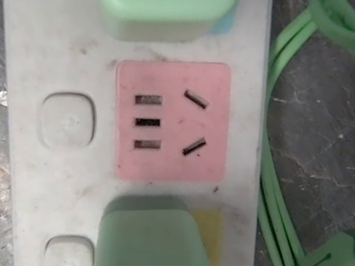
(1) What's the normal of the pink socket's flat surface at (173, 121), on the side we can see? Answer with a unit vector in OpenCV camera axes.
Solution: [0.10, 0.17, -0.98]
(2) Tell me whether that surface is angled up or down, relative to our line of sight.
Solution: Down
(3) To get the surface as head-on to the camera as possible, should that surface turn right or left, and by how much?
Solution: Turn it left by 5°
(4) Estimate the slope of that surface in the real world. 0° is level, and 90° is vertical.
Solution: 0°
